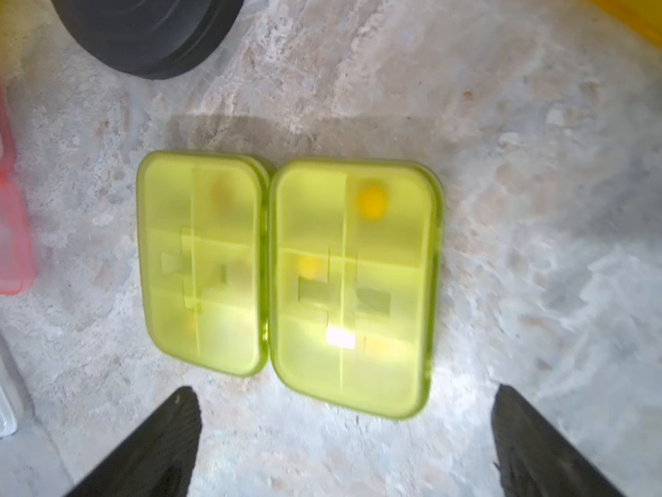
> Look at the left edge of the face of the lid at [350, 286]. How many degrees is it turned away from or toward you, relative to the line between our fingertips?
20 deg away.
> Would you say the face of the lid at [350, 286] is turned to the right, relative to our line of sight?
No.
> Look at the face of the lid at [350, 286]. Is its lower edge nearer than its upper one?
No.
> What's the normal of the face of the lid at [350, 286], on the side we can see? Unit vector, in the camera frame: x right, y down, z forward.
(-0.37, 0.27, -0.89)
